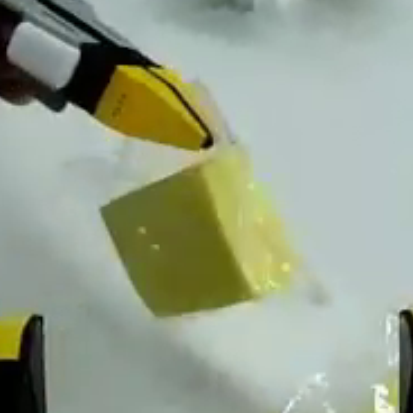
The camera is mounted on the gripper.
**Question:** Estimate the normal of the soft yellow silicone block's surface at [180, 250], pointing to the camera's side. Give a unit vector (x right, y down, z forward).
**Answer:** [-0.55, 0.23, -0.80]

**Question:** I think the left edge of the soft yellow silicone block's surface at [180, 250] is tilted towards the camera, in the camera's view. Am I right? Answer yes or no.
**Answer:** No.

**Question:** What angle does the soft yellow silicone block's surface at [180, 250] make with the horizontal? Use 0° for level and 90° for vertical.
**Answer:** 63°.

